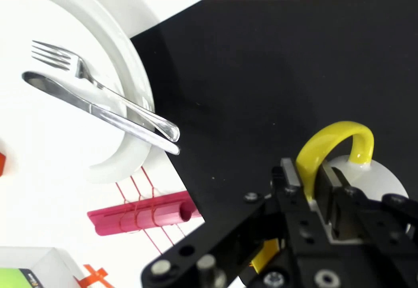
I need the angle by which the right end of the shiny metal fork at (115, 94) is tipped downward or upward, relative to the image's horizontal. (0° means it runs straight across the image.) 34° down
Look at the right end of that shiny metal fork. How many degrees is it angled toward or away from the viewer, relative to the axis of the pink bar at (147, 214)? 5° away
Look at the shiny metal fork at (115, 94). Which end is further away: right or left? left
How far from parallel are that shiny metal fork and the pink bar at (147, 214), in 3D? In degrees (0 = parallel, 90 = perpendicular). 49°
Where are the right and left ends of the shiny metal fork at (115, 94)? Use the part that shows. (179, 137) and (33, 40)
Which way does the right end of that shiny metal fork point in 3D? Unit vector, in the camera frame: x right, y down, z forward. x=0.81, y=0.54, z=-0.25
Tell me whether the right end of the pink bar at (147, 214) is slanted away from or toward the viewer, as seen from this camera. toward
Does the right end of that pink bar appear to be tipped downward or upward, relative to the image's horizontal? up
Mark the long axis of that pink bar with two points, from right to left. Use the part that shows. (198, 203) and (88, 228)
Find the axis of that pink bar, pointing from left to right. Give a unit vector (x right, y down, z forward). x=0.85, y=-0.26, z=-0.46
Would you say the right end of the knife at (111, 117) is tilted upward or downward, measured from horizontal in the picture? down
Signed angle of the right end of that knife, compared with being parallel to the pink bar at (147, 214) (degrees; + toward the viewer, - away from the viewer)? -5
